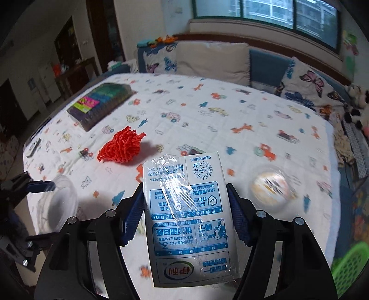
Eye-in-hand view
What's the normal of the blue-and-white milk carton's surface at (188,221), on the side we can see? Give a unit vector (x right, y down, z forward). x=-0.07, y=-0.54, z=-0.84
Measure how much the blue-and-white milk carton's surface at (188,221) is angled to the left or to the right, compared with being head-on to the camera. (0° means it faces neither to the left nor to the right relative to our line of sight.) To the left by 3 degrees.
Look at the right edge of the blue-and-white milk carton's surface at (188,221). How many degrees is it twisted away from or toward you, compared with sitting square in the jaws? Toward me by 4 degrees.
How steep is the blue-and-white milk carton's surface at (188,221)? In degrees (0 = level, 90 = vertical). 8 degrees.
